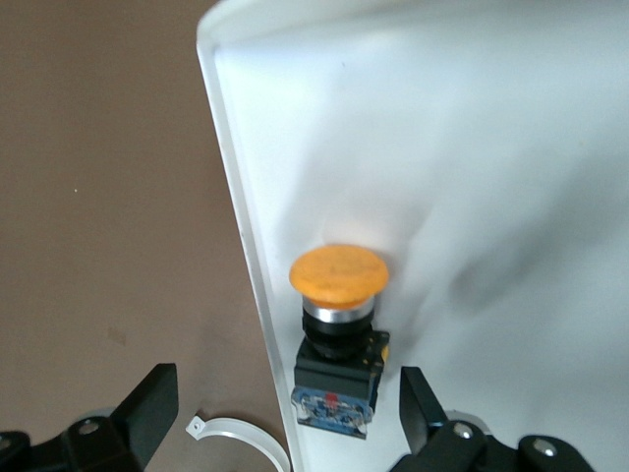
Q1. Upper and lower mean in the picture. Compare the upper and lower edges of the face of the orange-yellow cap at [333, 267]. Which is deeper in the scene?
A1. upper

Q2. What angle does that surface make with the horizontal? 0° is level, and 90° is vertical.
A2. 78 deg

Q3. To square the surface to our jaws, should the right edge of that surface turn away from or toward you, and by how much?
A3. 0 deg

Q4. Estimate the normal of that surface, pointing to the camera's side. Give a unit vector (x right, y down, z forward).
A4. x=-0.01, y=-0.81, z=-0.59

